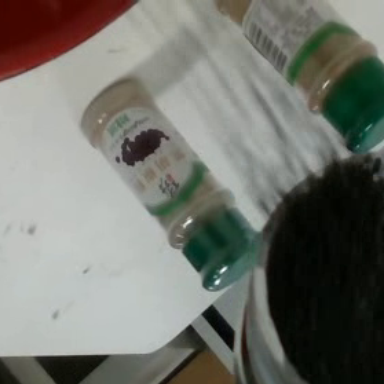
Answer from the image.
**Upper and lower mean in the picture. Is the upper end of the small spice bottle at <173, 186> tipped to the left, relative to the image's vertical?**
Yes.

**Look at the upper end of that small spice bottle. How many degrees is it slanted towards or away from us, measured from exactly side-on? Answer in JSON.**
{"direction": "away", "degrees": 21}

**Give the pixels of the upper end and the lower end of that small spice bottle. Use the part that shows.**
<100, 92> and <241, 275>

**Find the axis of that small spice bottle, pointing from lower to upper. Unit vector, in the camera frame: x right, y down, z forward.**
[-0.58, -0.74, 0.33]

